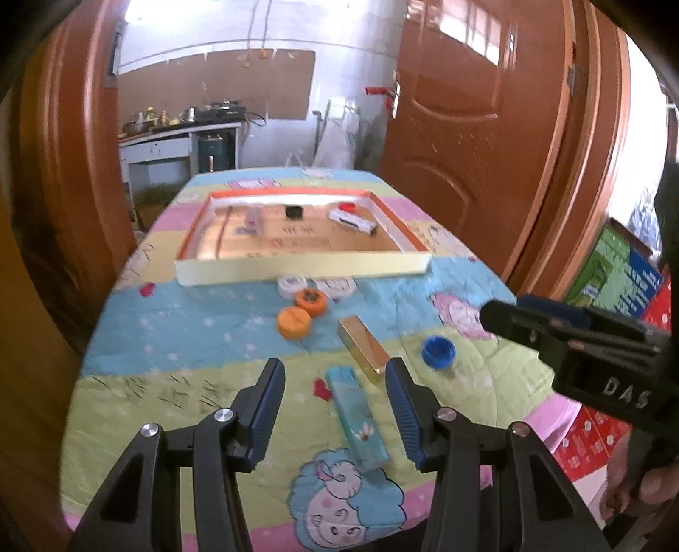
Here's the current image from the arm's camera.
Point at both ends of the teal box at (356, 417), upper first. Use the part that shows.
(338, 364) and (375, 469)
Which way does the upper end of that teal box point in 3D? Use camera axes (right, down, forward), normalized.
(-0.27, -0.59, 0.76)
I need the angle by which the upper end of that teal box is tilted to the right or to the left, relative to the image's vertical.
left by 19 deg
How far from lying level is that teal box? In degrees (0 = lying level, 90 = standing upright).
1 deg
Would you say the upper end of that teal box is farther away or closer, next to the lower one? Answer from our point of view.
farther away
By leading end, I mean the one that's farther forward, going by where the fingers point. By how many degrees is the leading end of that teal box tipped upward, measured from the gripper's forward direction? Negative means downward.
26
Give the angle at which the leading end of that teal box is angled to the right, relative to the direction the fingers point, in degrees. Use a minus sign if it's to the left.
-17
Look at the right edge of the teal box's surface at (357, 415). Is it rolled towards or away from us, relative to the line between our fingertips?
away
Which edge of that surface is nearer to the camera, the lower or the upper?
lower
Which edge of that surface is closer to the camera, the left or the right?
left
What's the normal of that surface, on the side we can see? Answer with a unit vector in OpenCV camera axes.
(0.17, -0.81, -0.56)
